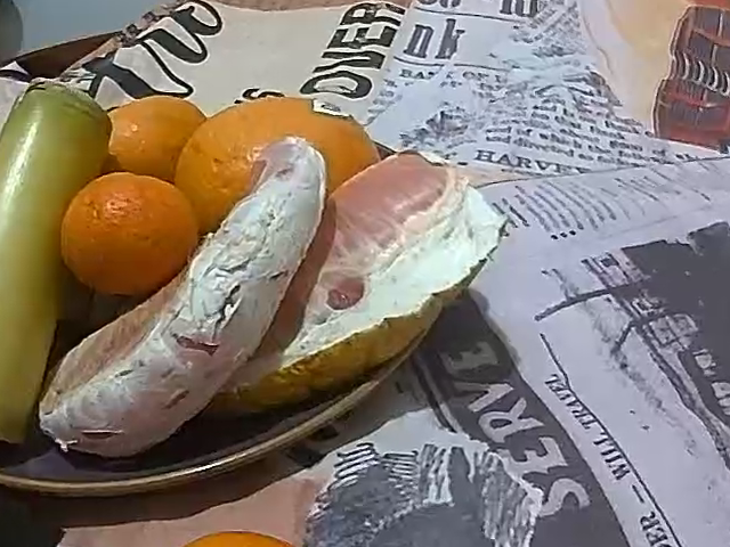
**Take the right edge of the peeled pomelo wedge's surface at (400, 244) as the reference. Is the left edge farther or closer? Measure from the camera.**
Farther.

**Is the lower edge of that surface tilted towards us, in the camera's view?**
Yes.

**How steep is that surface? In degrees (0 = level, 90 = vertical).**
17 degrees.

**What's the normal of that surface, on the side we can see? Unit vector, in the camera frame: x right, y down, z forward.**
[-0.18, -0.61, -0.77]

